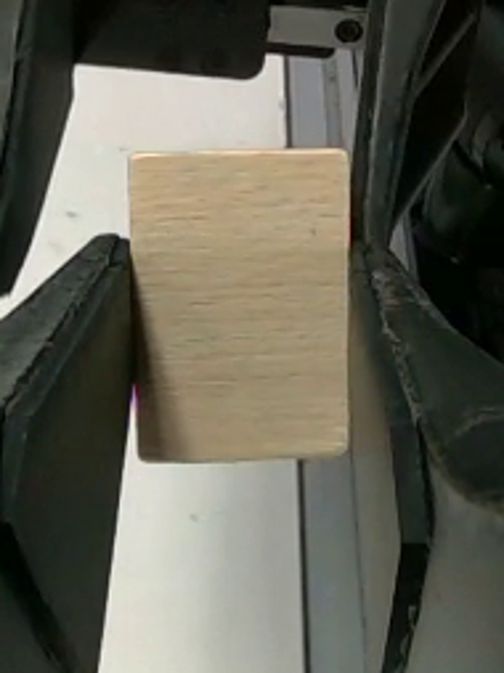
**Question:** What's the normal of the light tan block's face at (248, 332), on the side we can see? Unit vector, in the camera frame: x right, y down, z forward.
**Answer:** [-0.01, 0.28, -0.96]

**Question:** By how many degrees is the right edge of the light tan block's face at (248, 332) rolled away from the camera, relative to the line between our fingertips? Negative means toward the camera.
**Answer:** 2

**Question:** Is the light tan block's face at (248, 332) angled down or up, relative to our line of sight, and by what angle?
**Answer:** Down by 16 deg

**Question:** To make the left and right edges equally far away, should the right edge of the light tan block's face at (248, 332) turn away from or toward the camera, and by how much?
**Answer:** Turn it away from the camera by 1 deg

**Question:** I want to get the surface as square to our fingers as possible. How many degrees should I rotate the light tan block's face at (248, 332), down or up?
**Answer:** Turn it down by 45 deg

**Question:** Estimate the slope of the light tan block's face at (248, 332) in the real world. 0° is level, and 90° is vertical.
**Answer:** 52 deg

